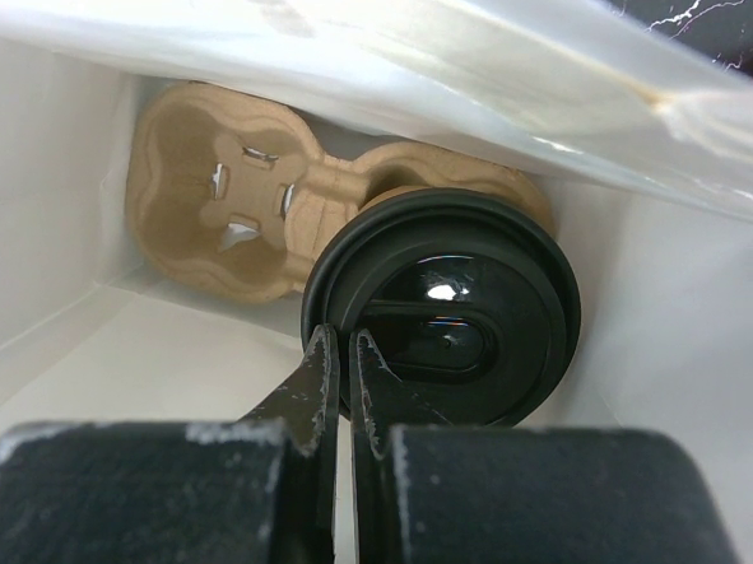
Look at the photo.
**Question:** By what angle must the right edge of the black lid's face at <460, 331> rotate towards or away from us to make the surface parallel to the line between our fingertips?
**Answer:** turn it away from us by 5 deg

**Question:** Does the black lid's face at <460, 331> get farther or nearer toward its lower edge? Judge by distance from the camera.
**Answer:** farther

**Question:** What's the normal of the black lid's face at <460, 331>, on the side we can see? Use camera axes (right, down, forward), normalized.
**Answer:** x=-0.04, y=0.29, z=-0.95

